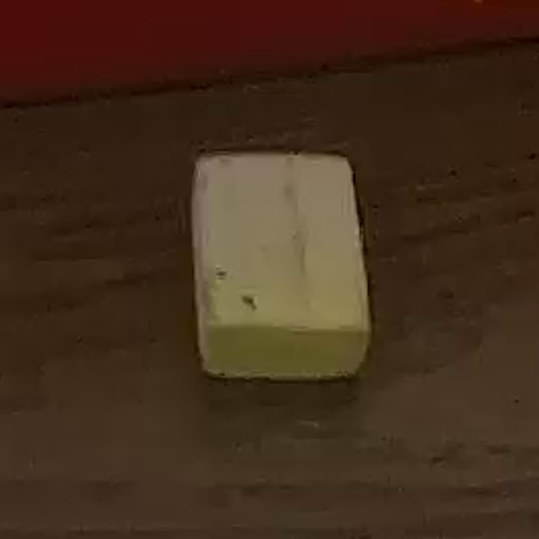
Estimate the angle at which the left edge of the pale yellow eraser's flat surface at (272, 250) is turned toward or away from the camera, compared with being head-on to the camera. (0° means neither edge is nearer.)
Toward by 6 degrees.
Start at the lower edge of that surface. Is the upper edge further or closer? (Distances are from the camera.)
Further.
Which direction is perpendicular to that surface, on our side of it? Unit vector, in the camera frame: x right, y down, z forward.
[0.08, -0.66, -0.75]
